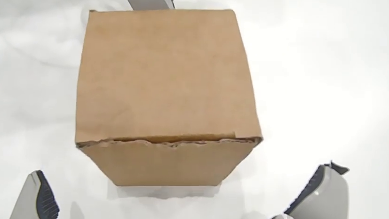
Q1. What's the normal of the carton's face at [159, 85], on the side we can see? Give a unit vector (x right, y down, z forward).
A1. [0.09, -0.57, -0.81]

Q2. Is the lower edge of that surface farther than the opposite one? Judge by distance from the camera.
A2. no

